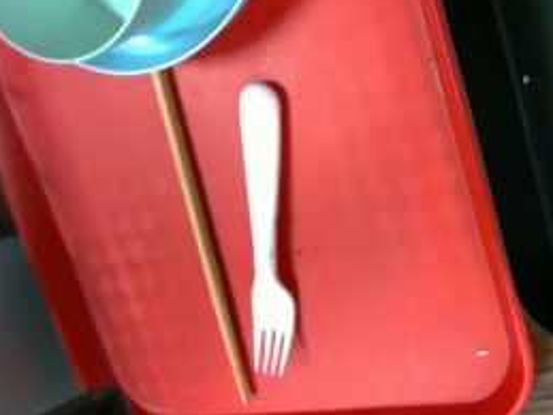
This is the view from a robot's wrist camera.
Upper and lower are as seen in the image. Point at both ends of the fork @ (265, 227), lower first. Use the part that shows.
(273, 374) and (258, 84)
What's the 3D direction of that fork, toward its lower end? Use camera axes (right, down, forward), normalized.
[0.05, 0.94, 0.34]
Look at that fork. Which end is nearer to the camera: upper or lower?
Upper.
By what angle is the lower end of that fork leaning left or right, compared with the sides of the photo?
Right by 3 degrees.
